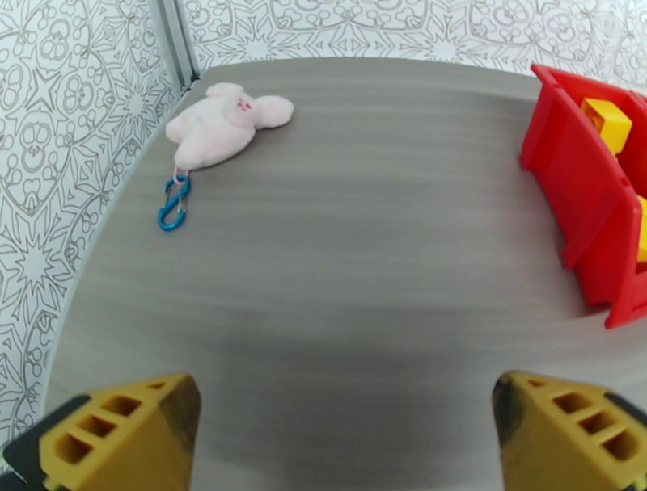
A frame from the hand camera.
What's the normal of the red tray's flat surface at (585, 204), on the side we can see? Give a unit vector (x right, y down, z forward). (-0.98, 0.06, 0.18)
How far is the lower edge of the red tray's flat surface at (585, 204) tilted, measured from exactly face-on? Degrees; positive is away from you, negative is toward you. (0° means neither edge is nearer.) 4
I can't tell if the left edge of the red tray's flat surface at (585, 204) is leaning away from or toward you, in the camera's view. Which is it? Away
